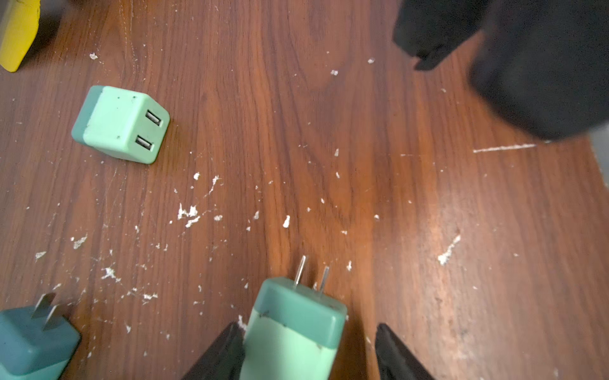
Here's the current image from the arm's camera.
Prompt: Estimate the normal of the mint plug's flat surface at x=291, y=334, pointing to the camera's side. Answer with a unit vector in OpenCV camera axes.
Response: [-0.18, -0.28, -0.94]

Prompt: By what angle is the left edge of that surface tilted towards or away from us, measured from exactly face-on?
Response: Away from us by 14 deg

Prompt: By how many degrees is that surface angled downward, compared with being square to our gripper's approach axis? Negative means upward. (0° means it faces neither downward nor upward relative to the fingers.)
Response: -39

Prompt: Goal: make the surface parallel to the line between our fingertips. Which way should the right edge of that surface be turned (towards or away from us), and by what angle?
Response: Turn it away from us by 10 deg

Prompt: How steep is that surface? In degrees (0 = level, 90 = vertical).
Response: 1 deg

